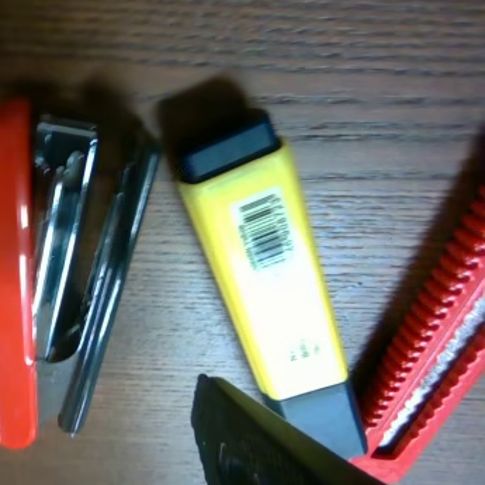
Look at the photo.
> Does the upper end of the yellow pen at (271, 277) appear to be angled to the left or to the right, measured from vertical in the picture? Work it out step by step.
Ends: upper (221, 120); lower (327, 458)
Result: To the left
